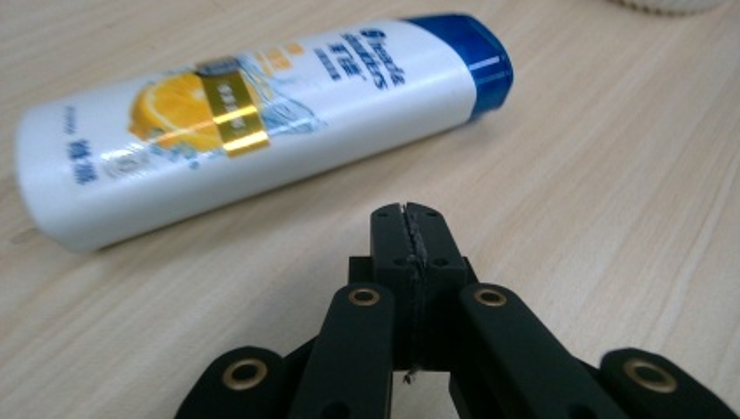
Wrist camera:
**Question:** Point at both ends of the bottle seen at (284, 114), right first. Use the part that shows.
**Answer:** (508, 48) and (19, 195)

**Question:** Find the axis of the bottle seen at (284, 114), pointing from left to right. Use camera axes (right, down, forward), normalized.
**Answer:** [0.91, -0.35, 0.24]

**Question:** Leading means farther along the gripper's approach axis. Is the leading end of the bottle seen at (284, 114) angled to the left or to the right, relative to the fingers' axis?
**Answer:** To the right.

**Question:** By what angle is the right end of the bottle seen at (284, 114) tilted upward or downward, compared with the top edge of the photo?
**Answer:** Upward by 17°.

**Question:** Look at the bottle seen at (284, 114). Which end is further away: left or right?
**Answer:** The right end.

